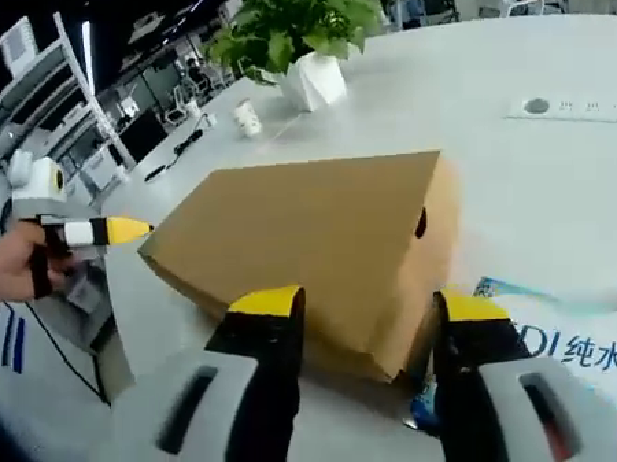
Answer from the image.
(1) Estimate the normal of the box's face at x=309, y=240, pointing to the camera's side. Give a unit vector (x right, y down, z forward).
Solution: [-0.45, -0.67, -0.59]
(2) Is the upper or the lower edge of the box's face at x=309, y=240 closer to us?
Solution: lower
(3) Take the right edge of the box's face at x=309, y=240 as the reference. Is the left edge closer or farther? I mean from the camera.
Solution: farther
